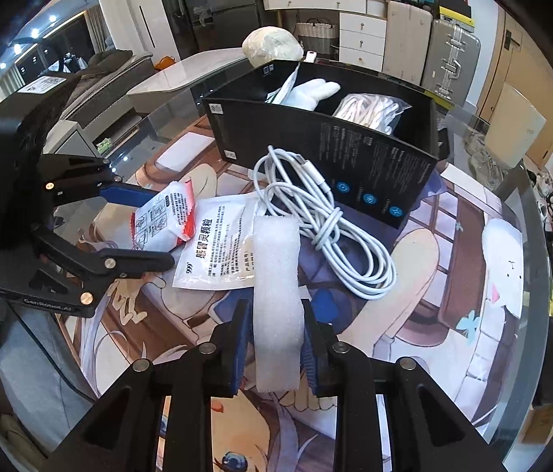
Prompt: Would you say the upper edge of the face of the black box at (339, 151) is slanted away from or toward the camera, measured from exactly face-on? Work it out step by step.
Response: Normal (right, down, forward): x=-0.51, y=0.77, z=-0.39
Result: toward the camera

